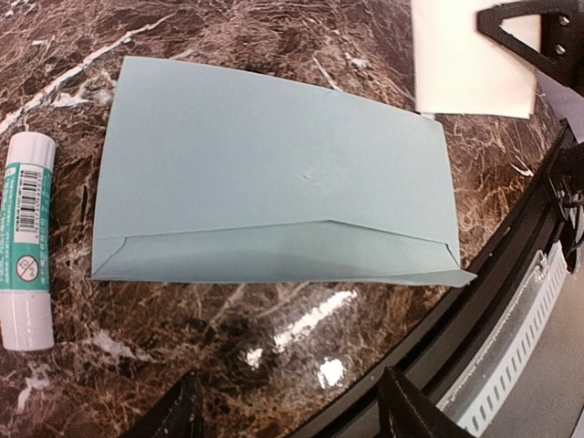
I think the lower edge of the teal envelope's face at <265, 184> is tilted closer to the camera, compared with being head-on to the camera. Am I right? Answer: Yes
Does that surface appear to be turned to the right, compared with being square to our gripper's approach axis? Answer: Yes
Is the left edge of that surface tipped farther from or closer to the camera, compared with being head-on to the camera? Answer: Closer to the camera
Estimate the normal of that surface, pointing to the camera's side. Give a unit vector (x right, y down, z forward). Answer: x=0.37, y=-0.22, z=-0.90
